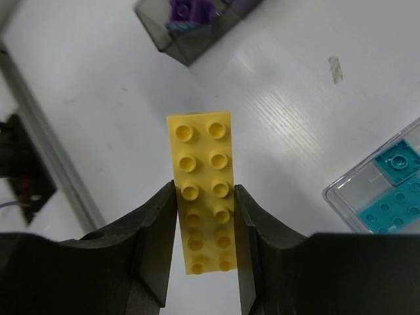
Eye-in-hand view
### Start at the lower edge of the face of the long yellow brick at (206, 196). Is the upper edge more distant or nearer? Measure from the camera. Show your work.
Normal (right, down, forward): x=0.05, y=0.21, z=-0.98
Result: Nearer

